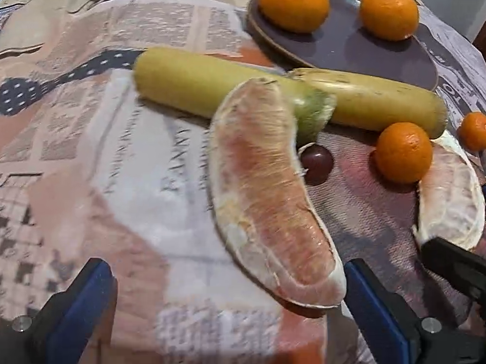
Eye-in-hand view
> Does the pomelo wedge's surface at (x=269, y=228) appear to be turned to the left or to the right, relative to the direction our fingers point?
to the left
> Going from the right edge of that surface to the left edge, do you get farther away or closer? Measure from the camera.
farther away
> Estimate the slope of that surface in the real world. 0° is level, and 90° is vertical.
37°
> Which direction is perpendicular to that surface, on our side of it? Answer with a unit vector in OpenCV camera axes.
[-0.41, -0.15, -0.90]
